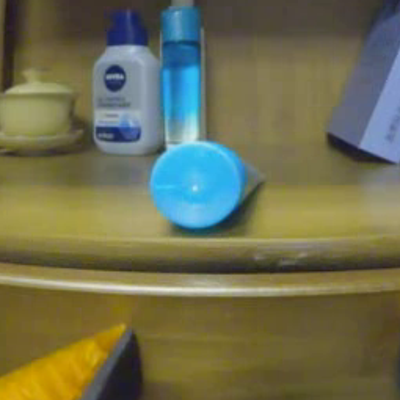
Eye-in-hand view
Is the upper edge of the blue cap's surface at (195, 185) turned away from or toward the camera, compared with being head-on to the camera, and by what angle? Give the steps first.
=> Normal (right, down, forward): x=-0.05, y=0.10, z=-0.99
Result: toward by 4 degrees
